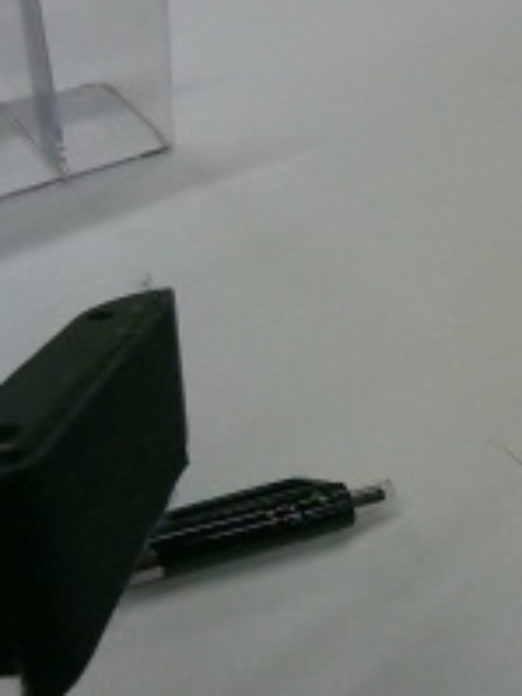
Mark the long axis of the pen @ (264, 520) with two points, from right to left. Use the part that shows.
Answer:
(391, 489) and (126, 553)
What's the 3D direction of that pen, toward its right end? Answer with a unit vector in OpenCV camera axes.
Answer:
x=0.97, y=-0.15, z=0.16
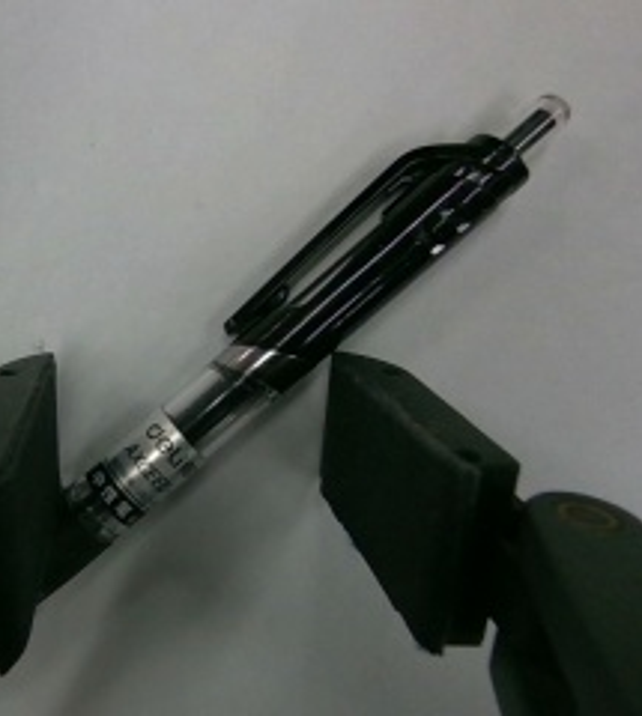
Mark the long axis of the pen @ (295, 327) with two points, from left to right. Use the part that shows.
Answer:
(84, 527) and (546, 88)
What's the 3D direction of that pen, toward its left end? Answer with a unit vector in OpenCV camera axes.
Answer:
x=-0.70, y=0.69, z=-0.16
